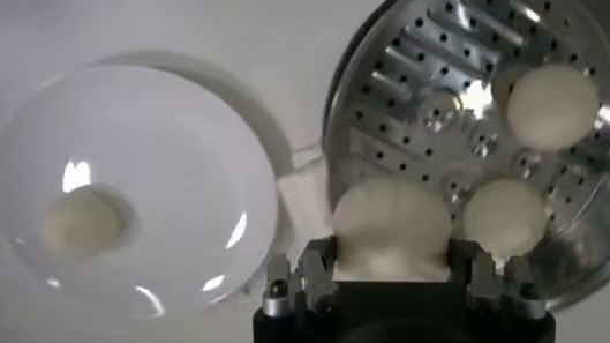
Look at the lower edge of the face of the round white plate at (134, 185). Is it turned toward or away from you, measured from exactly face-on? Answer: away
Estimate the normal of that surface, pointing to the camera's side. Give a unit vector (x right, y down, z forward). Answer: [-0.04, 0.33, -0.94]
